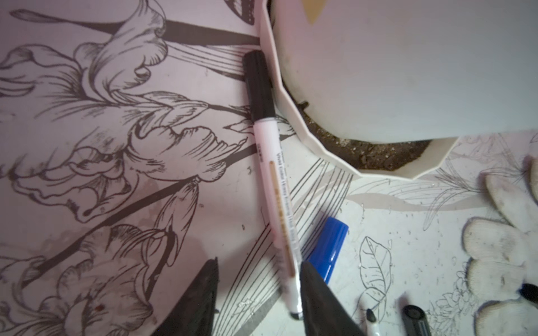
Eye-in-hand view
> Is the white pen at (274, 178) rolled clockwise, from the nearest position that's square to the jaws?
No.
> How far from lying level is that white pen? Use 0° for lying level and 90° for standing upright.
1 degree.
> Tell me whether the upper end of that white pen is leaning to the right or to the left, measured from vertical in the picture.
Left.
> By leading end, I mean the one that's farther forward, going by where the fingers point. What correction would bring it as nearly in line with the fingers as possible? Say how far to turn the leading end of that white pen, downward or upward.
Turn it down by 66 degrees.
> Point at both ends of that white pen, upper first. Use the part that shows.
(250, 51) and (299, 319)
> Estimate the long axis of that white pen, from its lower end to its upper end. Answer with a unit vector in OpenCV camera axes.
x=-0.19, y=-0.98, z=-0.07
